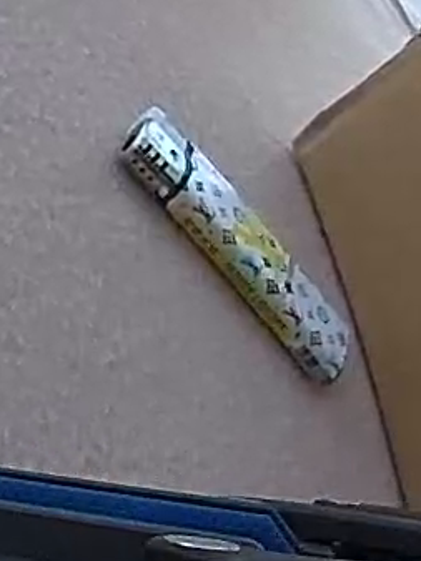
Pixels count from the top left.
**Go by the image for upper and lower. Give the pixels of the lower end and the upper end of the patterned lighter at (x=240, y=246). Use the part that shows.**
(x=343, y=371) and (x=131, y=126)

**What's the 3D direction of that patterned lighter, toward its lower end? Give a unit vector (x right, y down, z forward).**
x=0.65, y=0.70, z=0.29

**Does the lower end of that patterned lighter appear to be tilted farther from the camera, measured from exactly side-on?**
yes

